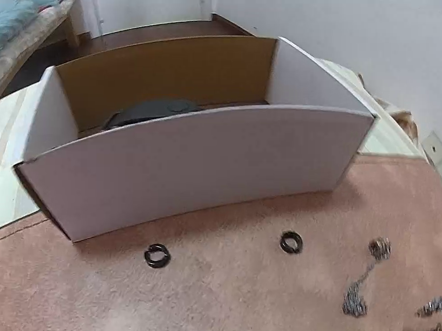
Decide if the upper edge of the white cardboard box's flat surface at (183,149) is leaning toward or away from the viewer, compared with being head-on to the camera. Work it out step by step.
Normal (right, down, forward): [0.30, 0.66, -0.69]
Result: toward the viewer
